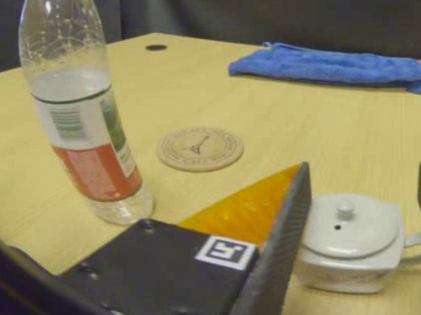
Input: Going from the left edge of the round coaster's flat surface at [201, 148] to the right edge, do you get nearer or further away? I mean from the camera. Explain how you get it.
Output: Normal (right, down, forward): x=-0.13, y=-0.80, z=-0.58
Result: Nearer
